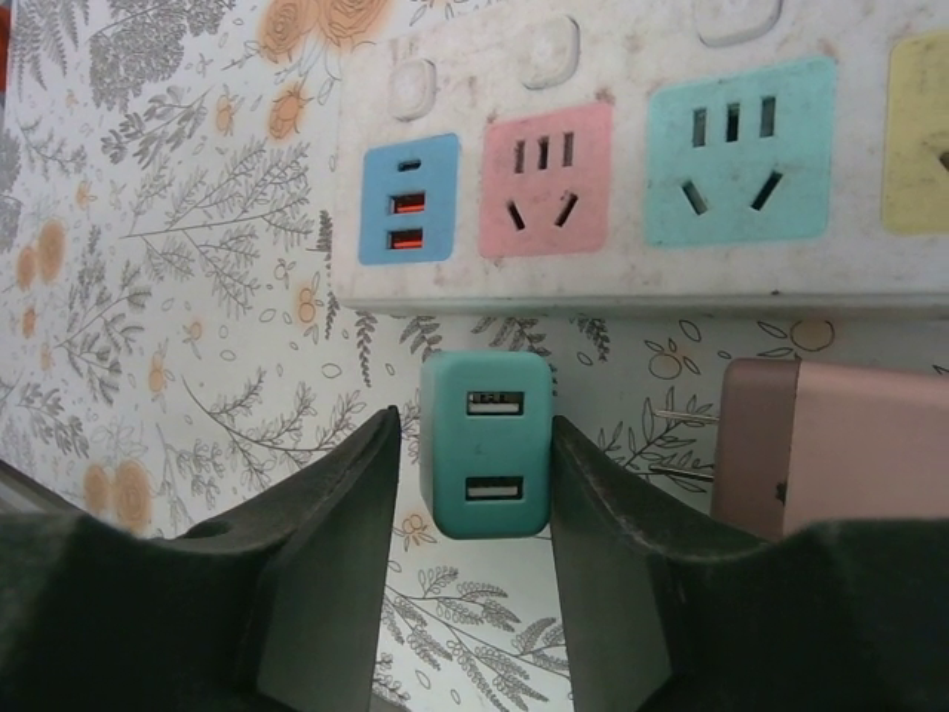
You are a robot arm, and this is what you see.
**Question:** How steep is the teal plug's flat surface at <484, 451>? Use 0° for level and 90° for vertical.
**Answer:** 41 degrees.

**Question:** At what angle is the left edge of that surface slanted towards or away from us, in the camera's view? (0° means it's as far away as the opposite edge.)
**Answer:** 7 degrees towards.

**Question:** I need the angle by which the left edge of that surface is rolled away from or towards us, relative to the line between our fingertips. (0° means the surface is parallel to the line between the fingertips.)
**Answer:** 6 degrees towards.

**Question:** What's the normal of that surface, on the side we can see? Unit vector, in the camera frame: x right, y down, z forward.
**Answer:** x=0.10, y=0.05, z=-0.99

